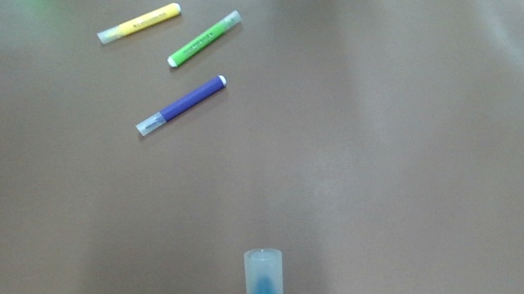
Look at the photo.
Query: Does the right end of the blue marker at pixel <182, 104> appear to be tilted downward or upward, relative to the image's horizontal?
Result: upward
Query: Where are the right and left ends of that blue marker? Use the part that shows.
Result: <225, 79> and <139, 131>
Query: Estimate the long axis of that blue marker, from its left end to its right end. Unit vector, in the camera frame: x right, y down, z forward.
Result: x=0.82, y=-0.53, z=0.21
